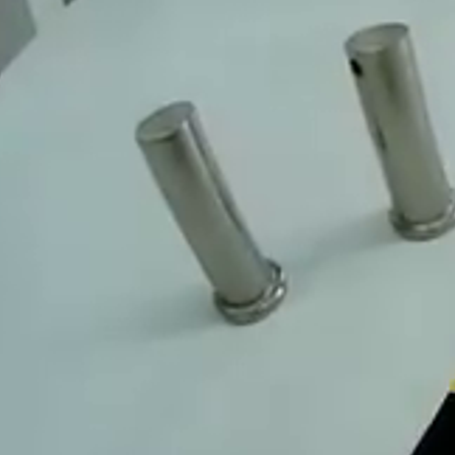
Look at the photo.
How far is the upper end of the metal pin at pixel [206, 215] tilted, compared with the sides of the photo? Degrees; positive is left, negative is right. 27
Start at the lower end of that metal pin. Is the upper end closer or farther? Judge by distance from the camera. Closer
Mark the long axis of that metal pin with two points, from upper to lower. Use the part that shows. [158, 109] and [264, 316]
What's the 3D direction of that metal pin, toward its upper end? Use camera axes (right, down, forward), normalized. x=-0.40, y=-0.75, z=-0.52
